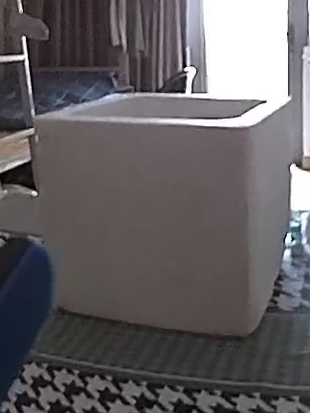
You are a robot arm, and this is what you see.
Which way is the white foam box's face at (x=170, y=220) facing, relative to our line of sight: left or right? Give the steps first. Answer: Normal (right, down, forward): (-0.37, 0.29, -0.89)
Result: left
